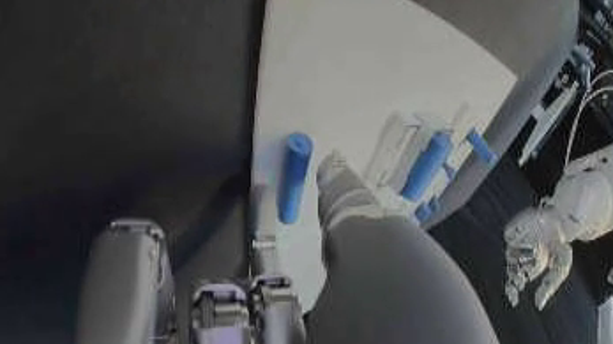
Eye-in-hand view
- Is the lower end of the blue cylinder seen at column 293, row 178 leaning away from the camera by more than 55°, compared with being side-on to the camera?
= No.
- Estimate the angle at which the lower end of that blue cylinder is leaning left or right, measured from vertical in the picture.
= Left by 9°.
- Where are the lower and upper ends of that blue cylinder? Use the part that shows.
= column 286, row 223 and column 300, row 133
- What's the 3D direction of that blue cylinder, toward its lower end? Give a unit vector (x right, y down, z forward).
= x=-0.19, y=0.76, z=0.62
